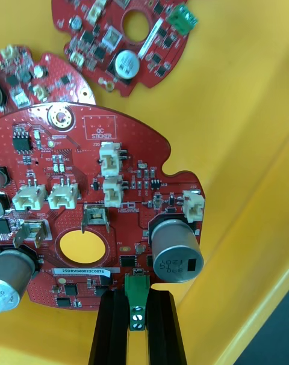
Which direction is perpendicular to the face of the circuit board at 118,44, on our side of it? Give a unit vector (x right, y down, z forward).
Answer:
x=0.31, y=0.31, z=-0.90
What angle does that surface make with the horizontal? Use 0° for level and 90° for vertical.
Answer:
10°
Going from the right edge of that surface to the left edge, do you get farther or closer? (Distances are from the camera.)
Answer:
closer
